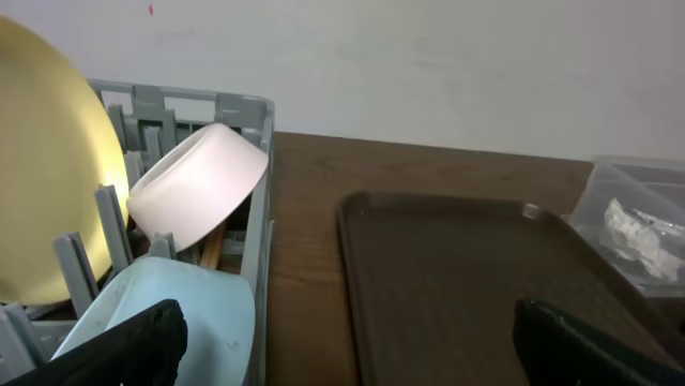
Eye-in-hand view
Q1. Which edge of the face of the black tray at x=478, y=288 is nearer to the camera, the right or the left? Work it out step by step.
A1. Normal (right, down, forward): [0.14, -0.84, -0.53]
Result: left

